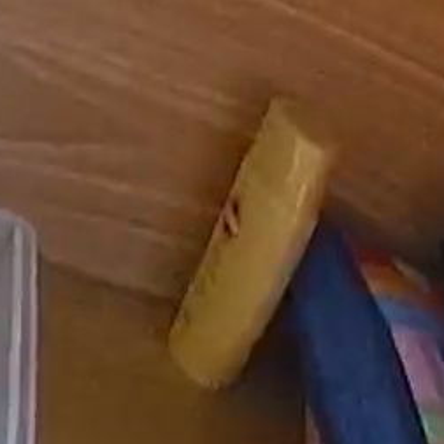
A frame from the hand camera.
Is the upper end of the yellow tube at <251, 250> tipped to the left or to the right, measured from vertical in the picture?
Right.
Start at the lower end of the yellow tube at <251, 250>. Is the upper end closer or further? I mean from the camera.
Closer.
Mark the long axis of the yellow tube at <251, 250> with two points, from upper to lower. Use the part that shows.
<304, 115> and <192, 383>
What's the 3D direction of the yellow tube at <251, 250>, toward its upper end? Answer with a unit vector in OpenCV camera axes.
x=0.38, y=-0.85, z=-0.35
